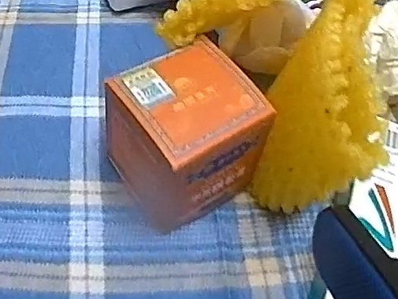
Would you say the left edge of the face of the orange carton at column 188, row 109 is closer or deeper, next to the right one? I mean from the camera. Closer.
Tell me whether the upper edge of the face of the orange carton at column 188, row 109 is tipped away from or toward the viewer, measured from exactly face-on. Away.
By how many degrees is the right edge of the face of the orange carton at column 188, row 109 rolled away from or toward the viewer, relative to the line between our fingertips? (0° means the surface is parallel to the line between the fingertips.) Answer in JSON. {"direction": "toward", "degrees": 1}
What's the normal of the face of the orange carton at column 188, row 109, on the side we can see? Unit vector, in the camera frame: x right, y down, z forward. (0.14, -0.52, -0.84)
